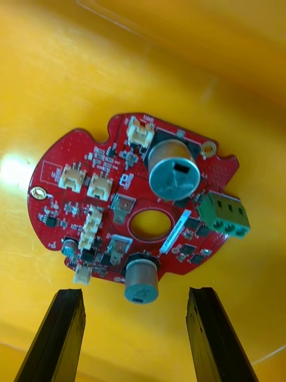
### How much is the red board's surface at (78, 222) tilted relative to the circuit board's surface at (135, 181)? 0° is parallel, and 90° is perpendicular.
0 degrees.

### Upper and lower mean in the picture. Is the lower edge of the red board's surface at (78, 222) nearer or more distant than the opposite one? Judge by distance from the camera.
More distant.

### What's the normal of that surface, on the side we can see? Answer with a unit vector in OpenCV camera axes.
(0.02, 0.56, -0.83)

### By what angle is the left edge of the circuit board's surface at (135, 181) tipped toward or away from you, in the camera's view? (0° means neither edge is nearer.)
0 degrees.

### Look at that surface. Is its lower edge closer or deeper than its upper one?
Deeper.

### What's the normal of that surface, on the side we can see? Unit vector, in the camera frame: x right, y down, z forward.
(0.03, 0.56, -0.83)

